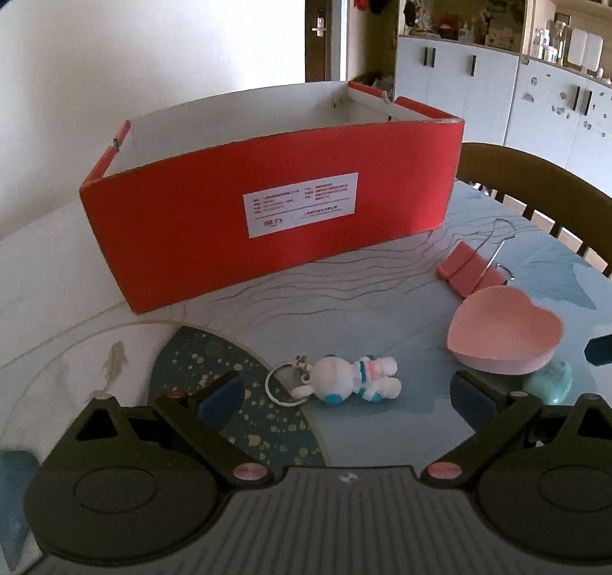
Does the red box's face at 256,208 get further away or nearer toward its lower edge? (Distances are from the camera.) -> further away
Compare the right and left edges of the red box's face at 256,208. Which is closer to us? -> the left edge
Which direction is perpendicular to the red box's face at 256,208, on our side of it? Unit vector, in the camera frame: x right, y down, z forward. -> [0.36, 0.67, -0.65]
